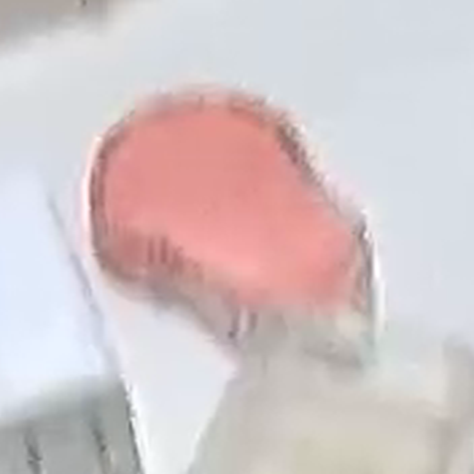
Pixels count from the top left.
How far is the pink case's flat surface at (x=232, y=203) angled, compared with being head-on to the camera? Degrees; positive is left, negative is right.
6
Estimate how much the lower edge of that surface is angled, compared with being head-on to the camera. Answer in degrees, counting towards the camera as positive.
39
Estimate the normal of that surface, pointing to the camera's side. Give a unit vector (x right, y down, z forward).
x=-0.07, y=-0.61, z=-0.79
